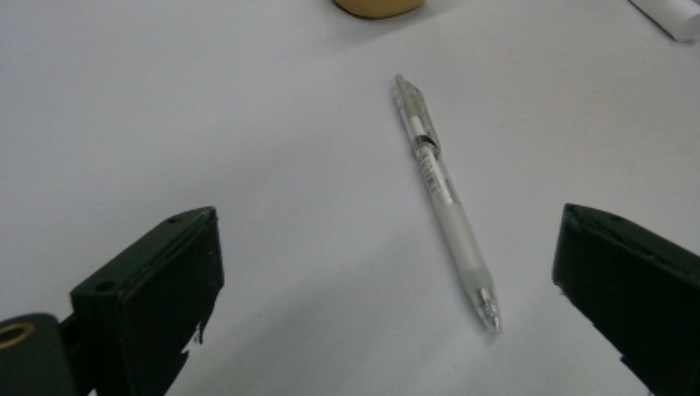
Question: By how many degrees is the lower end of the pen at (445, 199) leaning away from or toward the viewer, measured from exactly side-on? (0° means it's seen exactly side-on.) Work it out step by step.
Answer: Ends: lower (493, 334); upper (400, 74)
Axis, upper to lower (right, down, forward): (0.17, 0.84, -0.51)
Result: 30° toward the viewer.

